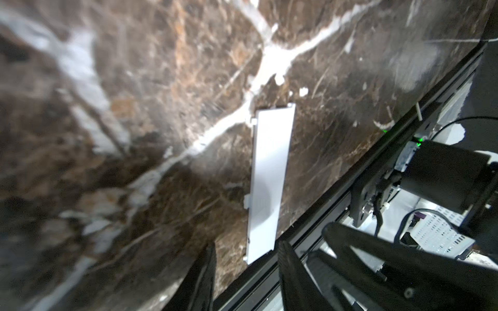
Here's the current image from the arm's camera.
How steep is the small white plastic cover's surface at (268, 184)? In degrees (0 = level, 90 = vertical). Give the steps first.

Normal (right, down, forward): x=0.56, y=0.37, z=-0.74
Up: x=0.57, y=0.37, z=-0.74
Result: 0 degrees

